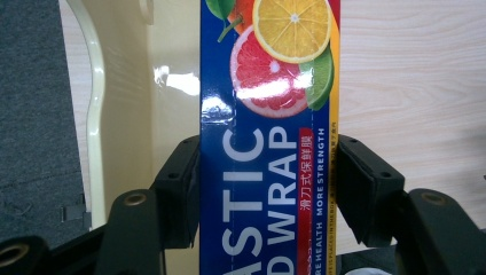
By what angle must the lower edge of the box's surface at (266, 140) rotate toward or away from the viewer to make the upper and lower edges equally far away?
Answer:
Turn it toward the viewer by 1°
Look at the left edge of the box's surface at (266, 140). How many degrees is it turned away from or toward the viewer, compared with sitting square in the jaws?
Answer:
Toward by 3°
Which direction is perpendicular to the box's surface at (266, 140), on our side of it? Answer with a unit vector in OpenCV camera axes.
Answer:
(0.06, 0.00, -1.00)
